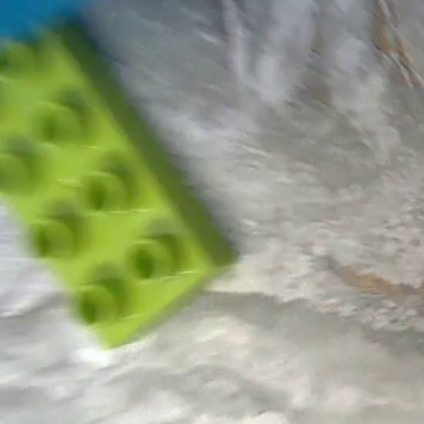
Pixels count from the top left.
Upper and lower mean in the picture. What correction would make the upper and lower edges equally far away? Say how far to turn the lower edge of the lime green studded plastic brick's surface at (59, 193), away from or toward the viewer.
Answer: turn it 6 deg toward the viewer
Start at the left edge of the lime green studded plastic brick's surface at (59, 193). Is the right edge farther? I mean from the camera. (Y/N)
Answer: N
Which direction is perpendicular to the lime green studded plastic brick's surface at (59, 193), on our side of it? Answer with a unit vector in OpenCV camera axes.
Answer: (-0.58, 0.09, -0.81)
